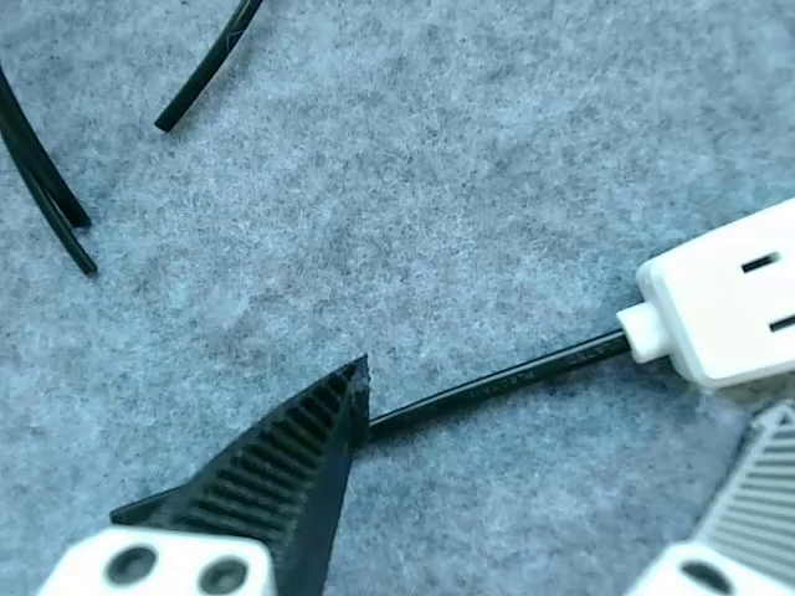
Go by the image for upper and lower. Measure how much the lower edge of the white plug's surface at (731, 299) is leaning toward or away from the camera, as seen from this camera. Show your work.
Normal (right, down, forward): [-0.22, -0.03, -0.98]
Result: 2 degrees toward
